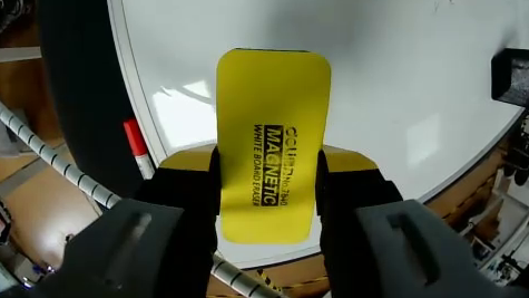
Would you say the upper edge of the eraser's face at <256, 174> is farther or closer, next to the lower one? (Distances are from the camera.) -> closer
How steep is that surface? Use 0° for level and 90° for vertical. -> 5°
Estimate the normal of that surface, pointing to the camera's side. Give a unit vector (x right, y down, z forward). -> (-0.02, 0.46, -0.89)
